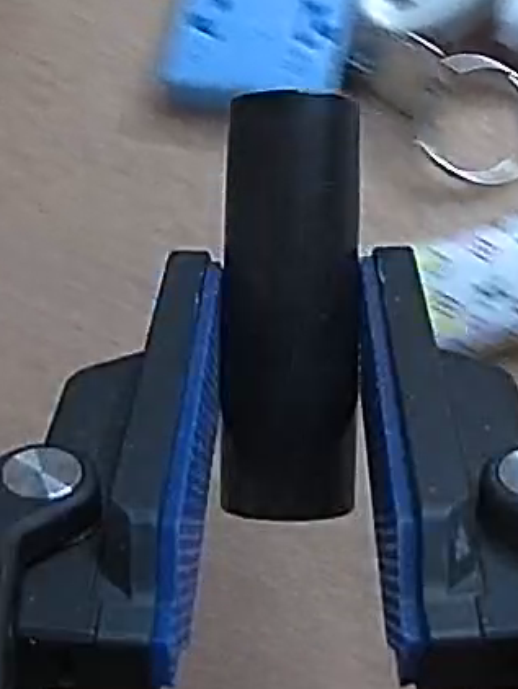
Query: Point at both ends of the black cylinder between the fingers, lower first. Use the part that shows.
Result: (x=282, y=521) and (x=302, y=92)
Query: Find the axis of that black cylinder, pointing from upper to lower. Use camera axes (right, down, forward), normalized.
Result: (-0.05, 1.00, 0.05)
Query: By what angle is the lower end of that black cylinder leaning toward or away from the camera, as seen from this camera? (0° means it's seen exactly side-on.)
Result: Away by 1 deg
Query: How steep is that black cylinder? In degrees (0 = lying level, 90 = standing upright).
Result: 11 deg
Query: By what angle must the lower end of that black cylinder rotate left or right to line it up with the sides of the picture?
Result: Turn it right by 3 deg
